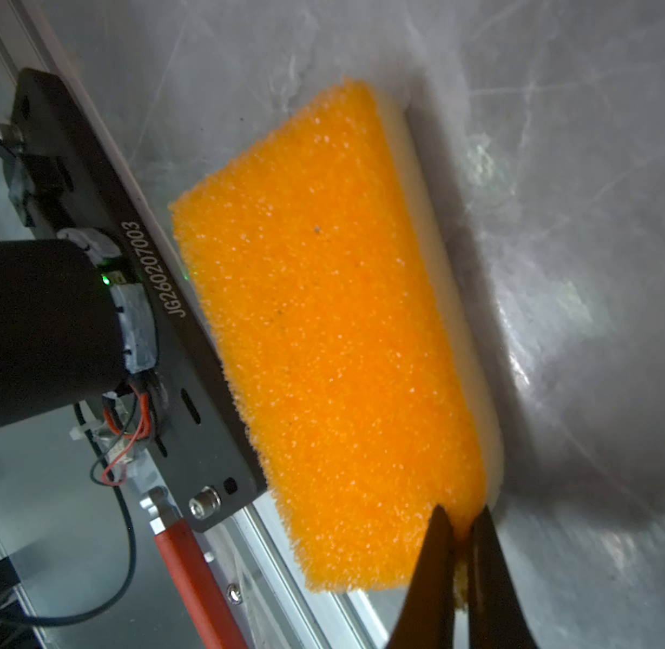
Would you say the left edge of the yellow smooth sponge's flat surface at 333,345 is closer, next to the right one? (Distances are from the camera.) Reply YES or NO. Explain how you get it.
Normal (right, down, forward): [-0.64, 0.20, -0.74]
Result: NO
